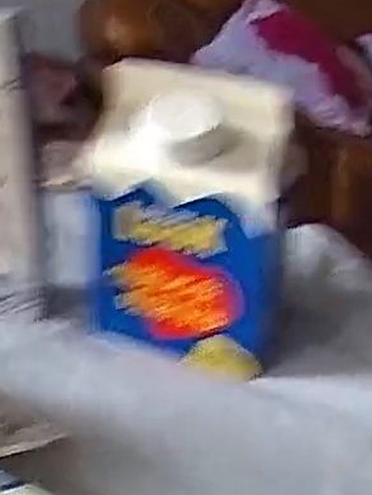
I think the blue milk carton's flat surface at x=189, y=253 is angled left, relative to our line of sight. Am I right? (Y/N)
Y
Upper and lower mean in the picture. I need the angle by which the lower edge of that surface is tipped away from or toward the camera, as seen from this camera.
17° away
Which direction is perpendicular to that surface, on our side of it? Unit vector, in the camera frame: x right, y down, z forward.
[-0.29, 0.27, -0.92]
